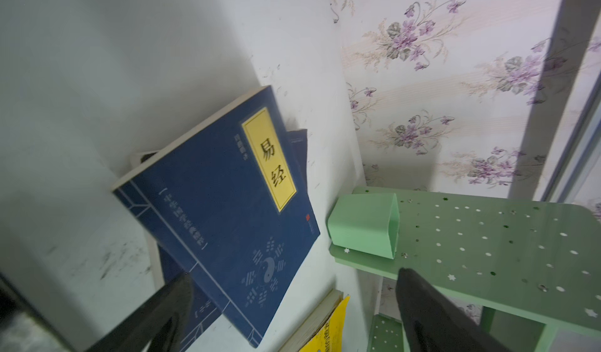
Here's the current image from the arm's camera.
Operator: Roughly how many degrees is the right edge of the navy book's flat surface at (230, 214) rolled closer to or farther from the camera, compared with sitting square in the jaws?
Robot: farther from the camera by 55°
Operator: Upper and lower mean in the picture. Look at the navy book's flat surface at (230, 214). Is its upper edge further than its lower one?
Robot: nope
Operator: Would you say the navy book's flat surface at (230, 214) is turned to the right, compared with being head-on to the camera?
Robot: yep
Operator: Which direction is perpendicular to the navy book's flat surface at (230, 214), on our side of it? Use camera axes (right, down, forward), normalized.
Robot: (0.84, 0.11, -0.53)
